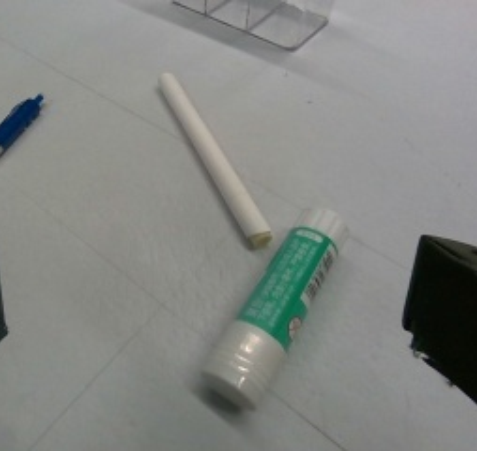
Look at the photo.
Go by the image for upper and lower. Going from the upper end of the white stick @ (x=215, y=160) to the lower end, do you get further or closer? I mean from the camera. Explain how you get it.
Ends: lower (x=265, y=245); upper (x=162, y=73)
Axis, upper to lower (right, down, forward): [0.43, 0.76, -0.49]
Result: closer
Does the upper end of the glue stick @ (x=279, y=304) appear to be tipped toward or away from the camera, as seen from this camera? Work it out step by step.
Ends: upper (x=333, y=212); lower (x=224, y=396)
Axis, lower to upper (right, down, forward): [0.50, -0.69, 0.52]
Result: away
